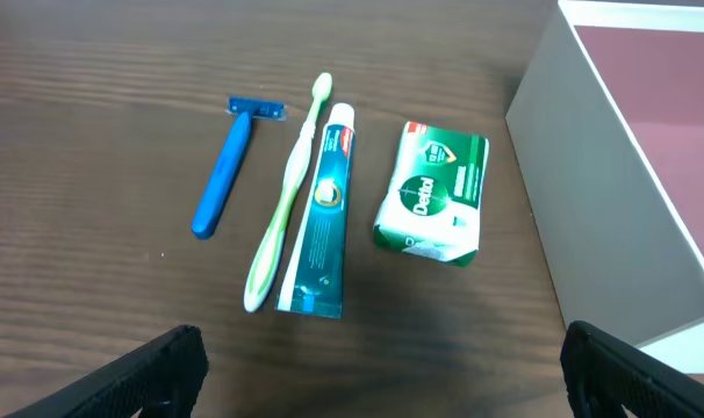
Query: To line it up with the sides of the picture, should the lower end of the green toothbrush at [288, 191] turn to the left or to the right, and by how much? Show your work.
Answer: Ends: lower [250, 312]; upper [326, 72]
Result: turn it to the right by 18 degrees
